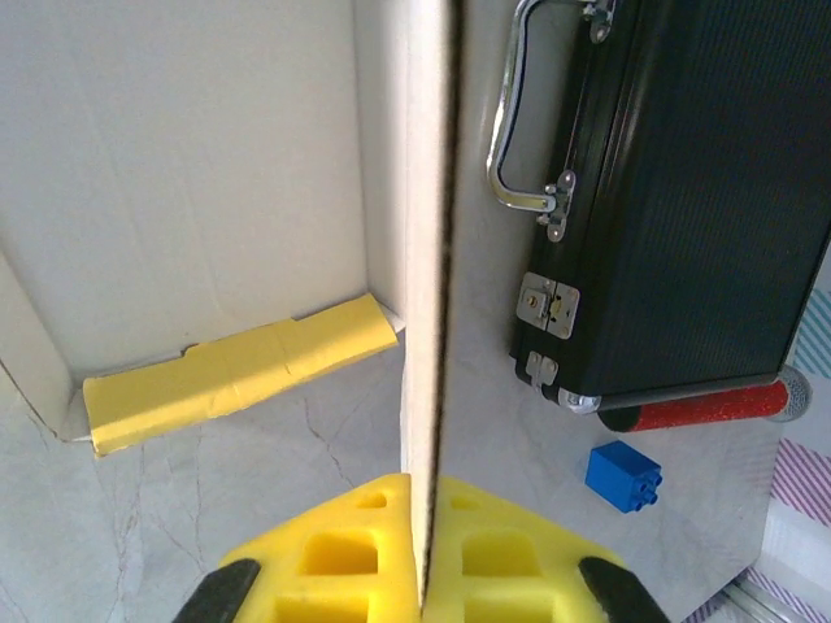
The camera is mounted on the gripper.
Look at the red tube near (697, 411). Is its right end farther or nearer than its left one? farther
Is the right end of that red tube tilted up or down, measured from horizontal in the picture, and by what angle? 7 degrees up
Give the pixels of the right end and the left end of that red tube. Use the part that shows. (814, 397) and (599, 423)
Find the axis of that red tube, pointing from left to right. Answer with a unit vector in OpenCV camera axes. (0.89, 0.02, 0.46)
